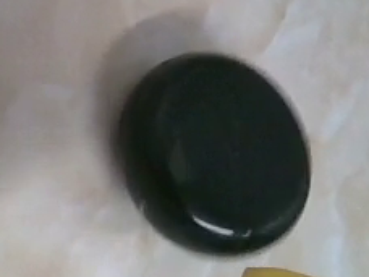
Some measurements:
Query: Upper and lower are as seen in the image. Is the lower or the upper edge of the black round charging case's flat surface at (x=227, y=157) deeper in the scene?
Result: the upper edge
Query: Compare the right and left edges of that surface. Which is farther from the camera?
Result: the right edge
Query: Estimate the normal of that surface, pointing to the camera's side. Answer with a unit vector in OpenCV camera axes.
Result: (0.55, -0.15, -0.82)
